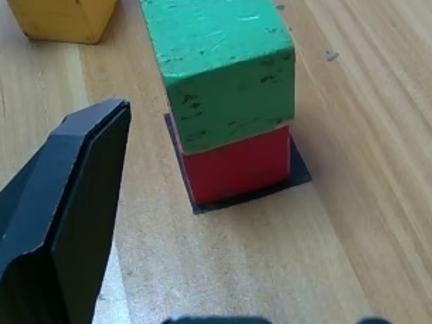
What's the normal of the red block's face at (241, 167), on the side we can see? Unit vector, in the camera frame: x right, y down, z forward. [0.24, 0.80, -0.55]
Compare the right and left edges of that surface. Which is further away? the right edge
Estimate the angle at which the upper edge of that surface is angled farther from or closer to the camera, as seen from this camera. 56° closer to the camera
